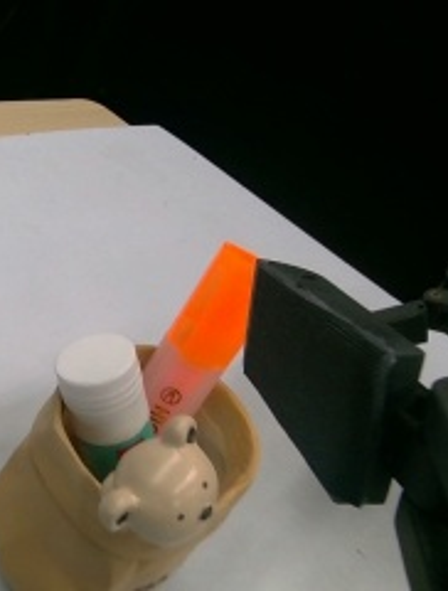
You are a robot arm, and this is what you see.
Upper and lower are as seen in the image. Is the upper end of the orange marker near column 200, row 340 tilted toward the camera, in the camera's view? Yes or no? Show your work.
Ends: upper column 249, row 251; lower column 152, row 427
Axis, lower to upper (right, down, forward): (0.44, -0.83, -0.35)
Result: Yes.
